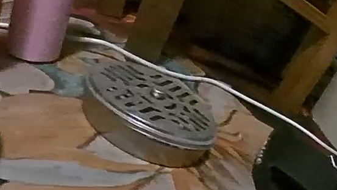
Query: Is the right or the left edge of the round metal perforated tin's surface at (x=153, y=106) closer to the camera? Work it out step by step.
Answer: Normal (right, down, forward): [0.42, -0.81, -0.40]
Result: left
